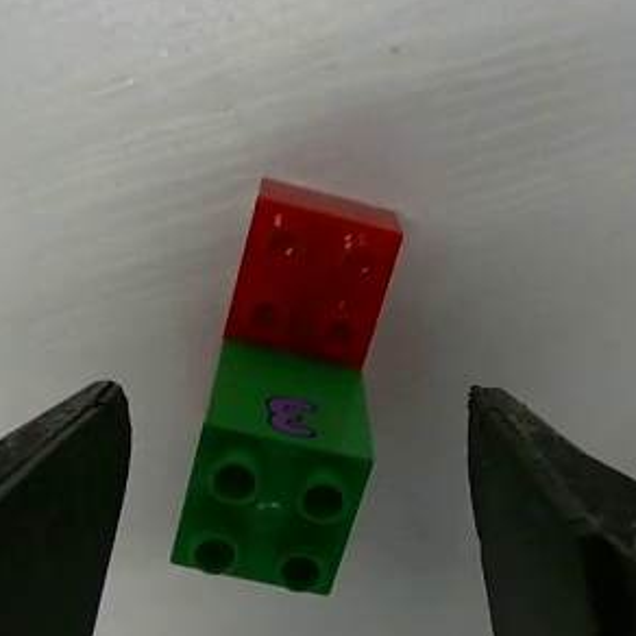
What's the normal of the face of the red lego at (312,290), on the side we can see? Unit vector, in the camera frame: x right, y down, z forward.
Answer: x=0.02, y=0.34, z=-0.94
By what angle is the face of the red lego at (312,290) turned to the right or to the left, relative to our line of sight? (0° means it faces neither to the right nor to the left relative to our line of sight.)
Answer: To the right by 1°
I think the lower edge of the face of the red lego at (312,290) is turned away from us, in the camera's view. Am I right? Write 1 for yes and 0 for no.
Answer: 1
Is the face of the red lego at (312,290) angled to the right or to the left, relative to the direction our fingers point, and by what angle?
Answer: To the right by 2°
